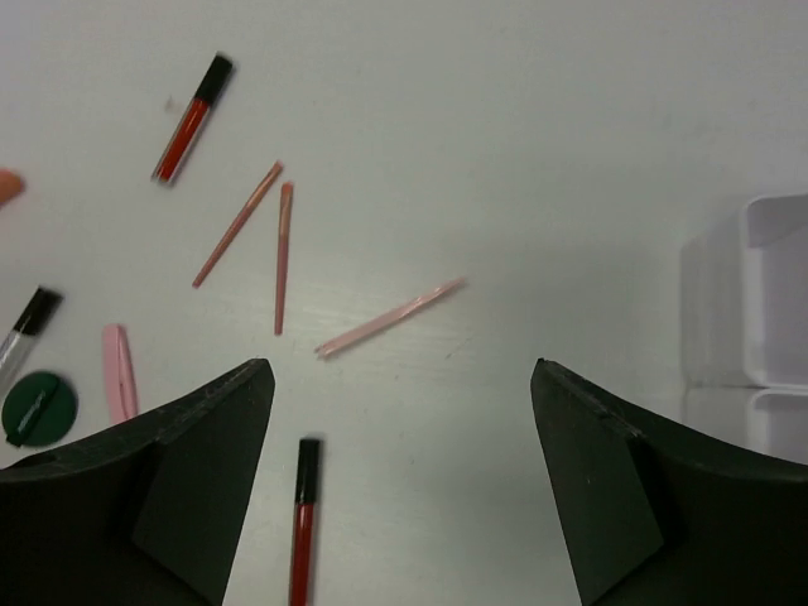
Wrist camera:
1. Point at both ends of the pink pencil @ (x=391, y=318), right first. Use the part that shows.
(x=465, y=280) and (x=317, y=355)
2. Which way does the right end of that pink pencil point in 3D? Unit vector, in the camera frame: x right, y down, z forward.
x=0.89, y=-0.45, z=0.00
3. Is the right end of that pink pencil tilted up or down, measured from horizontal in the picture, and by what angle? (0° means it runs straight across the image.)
Up by 27°
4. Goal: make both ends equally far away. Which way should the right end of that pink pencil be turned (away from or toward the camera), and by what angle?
Turn it away from the camera by 2°
